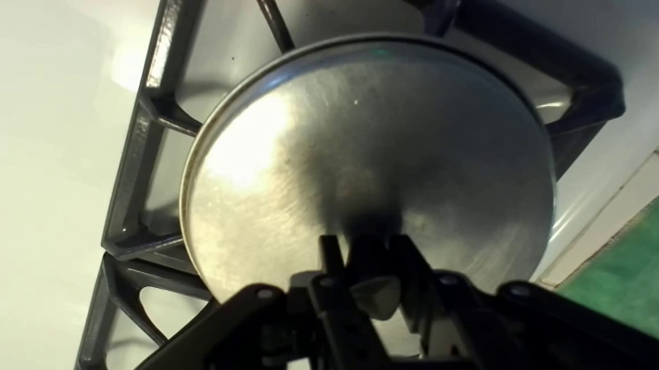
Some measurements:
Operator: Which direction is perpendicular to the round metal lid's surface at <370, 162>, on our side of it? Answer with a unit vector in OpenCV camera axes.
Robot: [0.06, 0.48, -0.88]
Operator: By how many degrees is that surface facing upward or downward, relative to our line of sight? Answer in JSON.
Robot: {"direction": "down", "degrees": 26}
